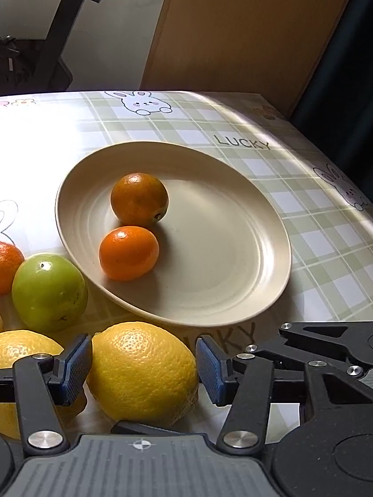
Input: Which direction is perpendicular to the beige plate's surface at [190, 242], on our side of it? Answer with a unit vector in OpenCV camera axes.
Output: [0.33, -0.60, -0.73]
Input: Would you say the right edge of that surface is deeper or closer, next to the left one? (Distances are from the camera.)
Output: Deeper.
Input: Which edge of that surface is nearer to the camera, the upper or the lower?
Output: Lower.
